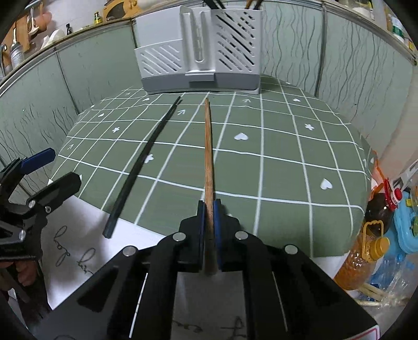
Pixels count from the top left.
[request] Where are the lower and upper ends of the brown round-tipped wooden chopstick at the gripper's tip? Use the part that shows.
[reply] x=210, y=274 and x=207, y=97
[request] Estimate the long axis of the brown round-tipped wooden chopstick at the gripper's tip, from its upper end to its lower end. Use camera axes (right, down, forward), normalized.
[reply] [0.01, 0.77, -0.64]
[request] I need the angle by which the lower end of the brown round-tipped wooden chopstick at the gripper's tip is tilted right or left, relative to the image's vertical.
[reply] 1° right.
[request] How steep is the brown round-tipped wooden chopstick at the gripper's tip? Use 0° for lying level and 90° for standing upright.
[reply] 0°.
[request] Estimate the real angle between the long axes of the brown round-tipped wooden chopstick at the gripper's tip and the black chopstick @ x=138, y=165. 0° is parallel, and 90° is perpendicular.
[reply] 10°.
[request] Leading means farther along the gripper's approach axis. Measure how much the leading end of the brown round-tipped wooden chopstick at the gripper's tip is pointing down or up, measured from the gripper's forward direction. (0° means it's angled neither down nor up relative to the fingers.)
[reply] 34° up.
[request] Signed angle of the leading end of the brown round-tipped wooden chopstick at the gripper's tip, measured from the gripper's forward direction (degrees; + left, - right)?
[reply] 1
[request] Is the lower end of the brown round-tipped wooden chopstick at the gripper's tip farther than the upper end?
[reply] No.
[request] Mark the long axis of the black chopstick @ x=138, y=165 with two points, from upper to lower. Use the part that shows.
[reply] x=180, y=96 and x=106, y=237
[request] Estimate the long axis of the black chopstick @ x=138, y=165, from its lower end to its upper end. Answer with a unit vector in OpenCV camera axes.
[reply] [0.16, -0.77, 0.62]
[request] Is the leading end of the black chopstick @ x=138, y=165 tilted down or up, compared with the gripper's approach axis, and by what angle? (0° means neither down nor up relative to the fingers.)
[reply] 36° up.
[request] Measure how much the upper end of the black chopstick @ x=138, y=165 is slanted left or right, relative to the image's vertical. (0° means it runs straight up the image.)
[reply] 28° right.
